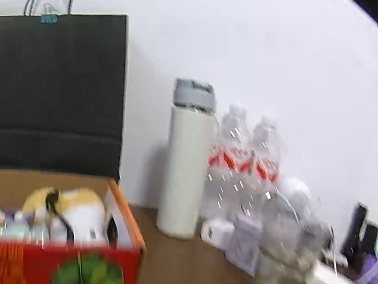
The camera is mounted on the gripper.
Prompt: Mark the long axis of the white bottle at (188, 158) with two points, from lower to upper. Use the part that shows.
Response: (175, 237) and (194, 80)

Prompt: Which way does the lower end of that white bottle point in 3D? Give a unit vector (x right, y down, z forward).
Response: [-0.15, 0.99, 0.03]

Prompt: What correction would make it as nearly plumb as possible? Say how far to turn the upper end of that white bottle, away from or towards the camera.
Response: turn it towards the camera by 1 degree

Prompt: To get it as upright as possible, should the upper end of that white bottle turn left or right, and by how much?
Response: turn it right by 2 degrees

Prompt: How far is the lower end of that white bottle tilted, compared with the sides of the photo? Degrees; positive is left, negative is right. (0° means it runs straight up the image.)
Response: 7

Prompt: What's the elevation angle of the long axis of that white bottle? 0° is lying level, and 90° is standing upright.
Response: 88 degrees

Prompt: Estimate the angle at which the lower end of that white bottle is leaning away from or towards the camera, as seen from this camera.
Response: away from the camera by 5 degrees

